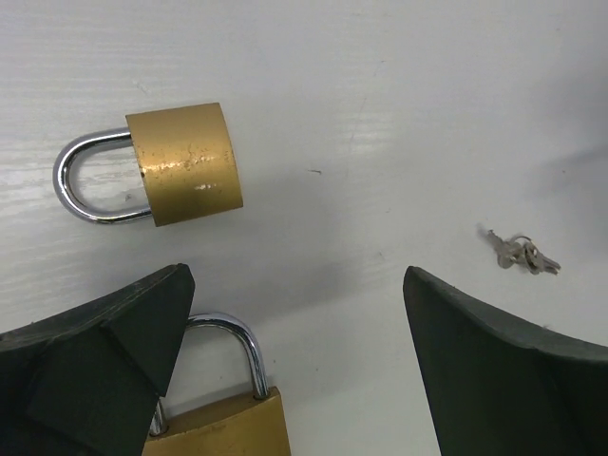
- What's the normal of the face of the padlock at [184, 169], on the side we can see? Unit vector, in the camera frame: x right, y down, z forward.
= [0.33, 0.13, -0.93]
